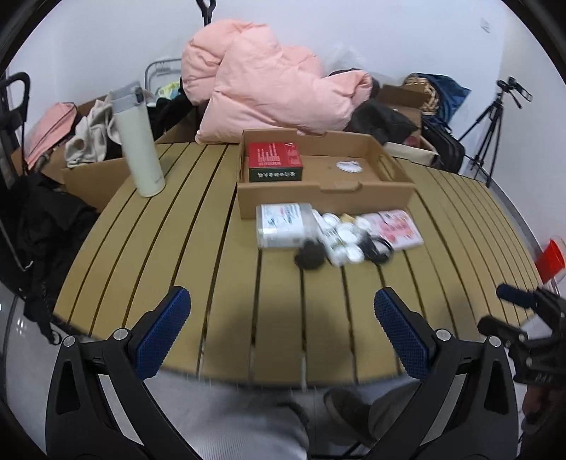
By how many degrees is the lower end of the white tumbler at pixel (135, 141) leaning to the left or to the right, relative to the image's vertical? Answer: Right by 13°.
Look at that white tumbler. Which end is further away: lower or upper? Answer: Lower.
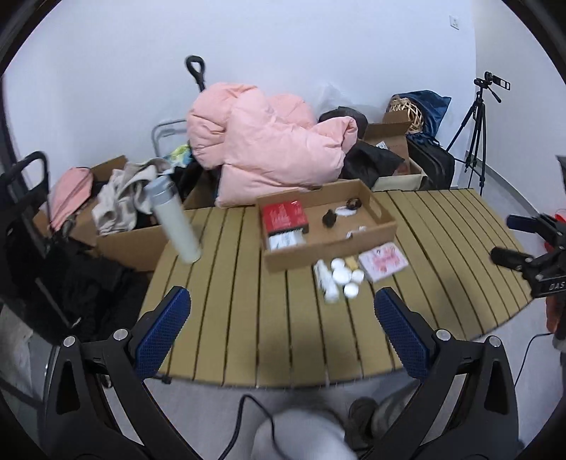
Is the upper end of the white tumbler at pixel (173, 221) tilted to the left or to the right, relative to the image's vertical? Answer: Left.
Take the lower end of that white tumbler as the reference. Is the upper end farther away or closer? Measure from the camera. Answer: Closer.
